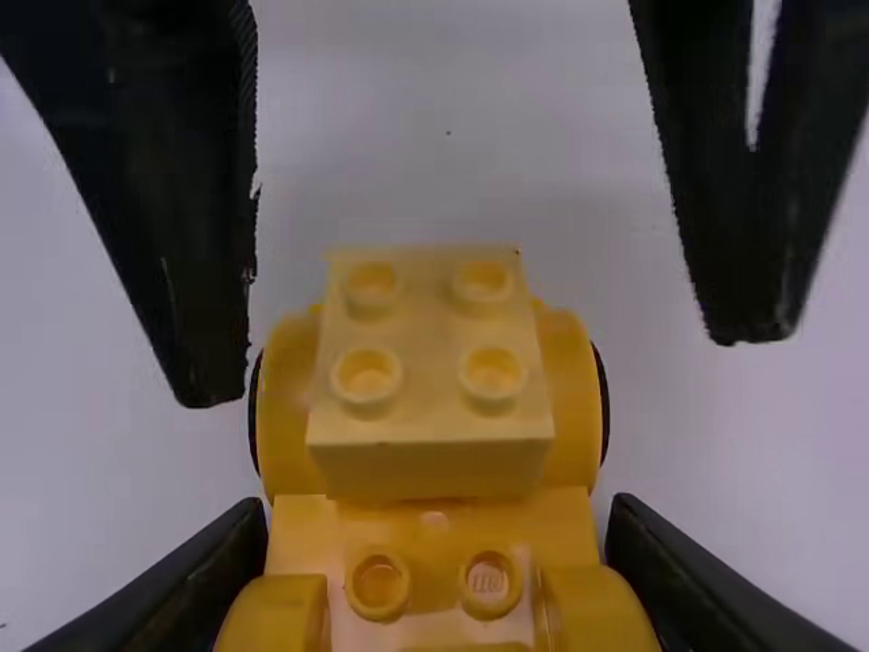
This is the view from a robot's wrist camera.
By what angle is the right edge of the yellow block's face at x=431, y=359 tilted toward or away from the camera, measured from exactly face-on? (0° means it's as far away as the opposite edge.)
0°

